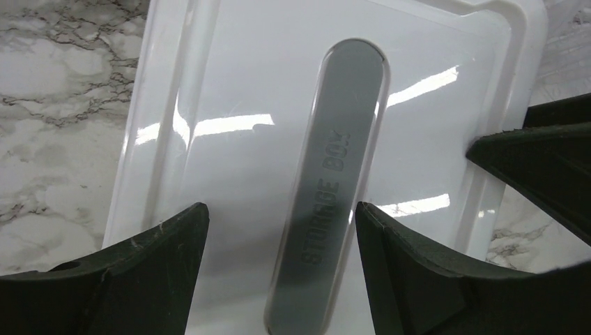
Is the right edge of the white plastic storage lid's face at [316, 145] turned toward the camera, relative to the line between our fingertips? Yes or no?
No
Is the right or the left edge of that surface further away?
The right edge
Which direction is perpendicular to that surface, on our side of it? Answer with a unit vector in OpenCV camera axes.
x=0.15, y=0.08, z=-0.98
